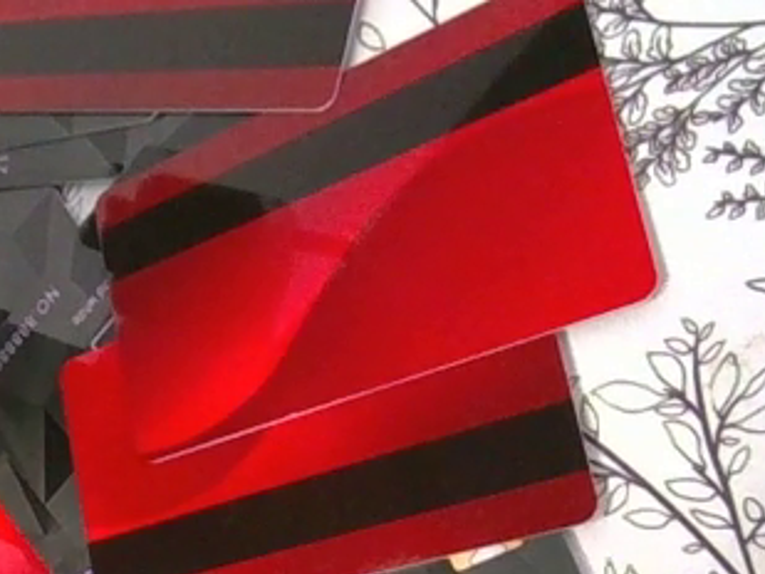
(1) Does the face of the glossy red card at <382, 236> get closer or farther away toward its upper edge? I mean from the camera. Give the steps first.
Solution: Normal (right, down, forward): (-0.31, -0.27, -0.91)
Result: farther away
